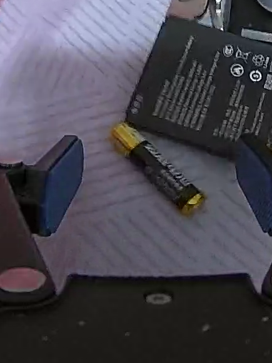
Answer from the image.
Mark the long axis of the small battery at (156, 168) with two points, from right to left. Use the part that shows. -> (198, 208) and (114, 126)
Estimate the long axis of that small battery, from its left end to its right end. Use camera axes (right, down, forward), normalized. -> [0.65, 0.68, -0.35]
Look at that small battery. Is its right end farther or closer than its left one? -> Closer.
